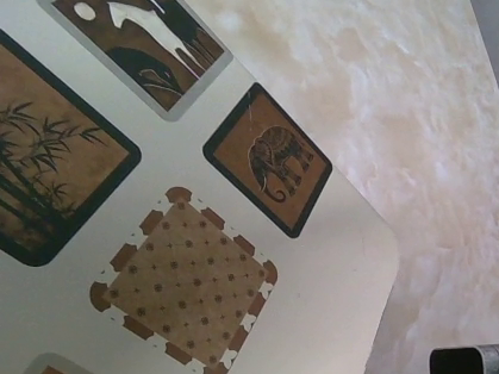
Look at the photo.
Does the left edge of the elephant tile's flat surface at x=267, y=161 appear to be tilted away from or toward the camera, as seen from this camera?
Toward the camera.
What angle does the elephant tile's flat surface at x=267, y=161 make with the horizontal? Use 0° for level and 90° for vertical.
2 degrees.
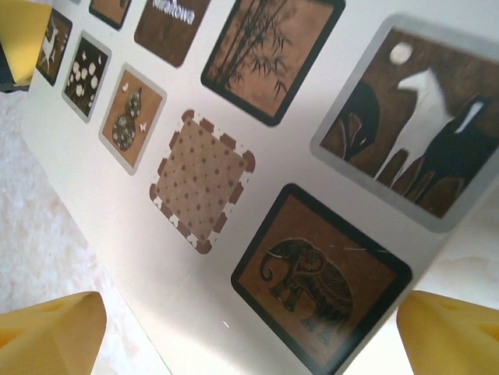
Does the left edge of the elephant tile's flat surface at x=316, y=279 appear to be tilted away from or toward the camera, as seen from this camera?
Away from the camera.
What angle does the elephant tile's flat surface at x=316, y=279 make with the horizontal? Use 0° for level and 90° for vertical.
0 degrees.
